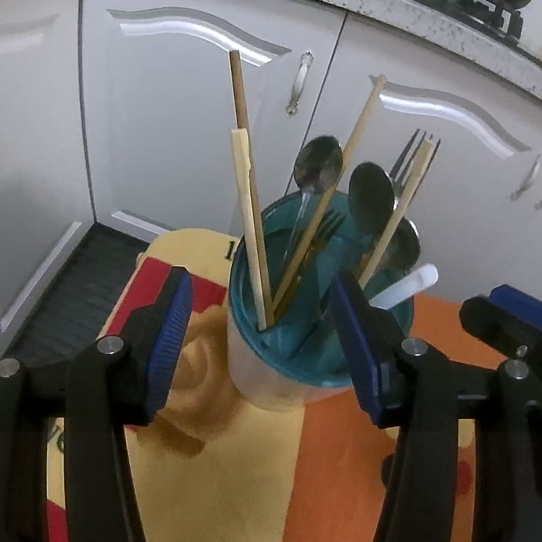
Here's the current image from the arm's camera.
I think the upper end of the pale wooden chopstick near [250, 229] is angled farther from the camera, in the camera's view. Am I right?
No.

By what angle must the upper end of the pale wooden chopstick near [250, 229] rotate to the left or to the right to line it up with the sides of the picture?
Turn it 8 degrees to the right.

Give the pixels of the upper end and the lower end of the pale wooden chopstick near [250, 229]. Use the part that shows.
[237, 129] and [263, 330]

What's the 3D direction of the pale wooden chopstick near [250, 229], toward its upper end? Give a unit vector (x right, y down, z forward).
(-0.08, -0.76, -0.64)

